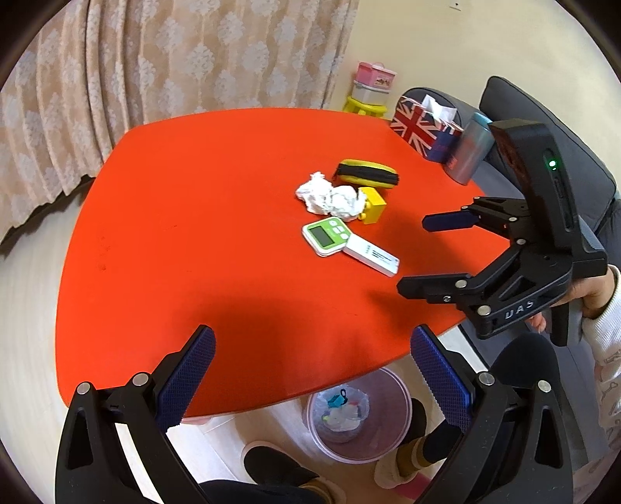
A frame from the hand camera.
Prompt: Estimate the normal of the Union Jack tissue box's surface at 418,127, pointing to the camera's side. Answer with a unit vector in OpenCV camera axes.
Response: [-0.94, 0.12, -0.31]

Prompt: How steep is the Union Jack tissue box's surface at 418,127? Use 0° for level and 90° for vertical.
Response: 89 degrees

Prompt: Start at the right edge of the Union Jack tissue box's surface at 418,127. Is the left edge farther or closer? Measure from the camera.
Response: farther

